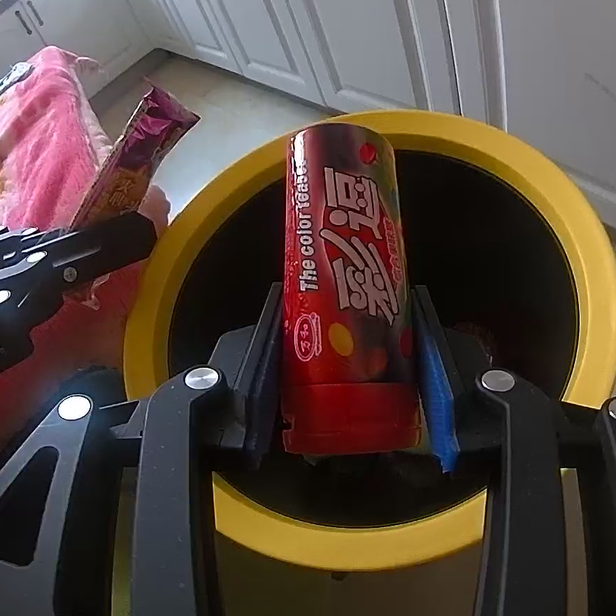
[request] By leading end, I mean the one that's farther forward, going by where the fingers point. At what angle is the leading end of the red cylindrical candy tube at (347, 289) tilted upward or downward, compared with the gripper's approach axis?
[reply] 46 deg up
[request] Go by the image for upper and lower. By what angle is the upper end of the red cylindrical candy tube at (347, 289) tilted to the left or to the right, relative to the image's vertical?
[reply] 2 deg left
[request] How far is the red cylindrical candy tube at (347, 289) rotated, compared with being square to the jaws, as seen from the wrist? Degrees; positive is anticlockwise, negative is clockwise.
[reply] 3
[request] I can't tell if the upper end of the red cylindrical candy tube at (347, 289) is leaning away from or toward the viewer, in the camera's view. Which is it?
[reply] away
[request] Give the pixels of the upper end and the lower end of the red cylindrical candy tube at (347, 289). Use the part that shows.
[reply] (340, 122) and (354, 456)
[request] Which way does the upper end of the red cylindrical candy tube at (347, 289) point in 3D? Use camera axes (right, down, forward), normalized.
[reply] x=0.00, y=-0.97, z=0.24
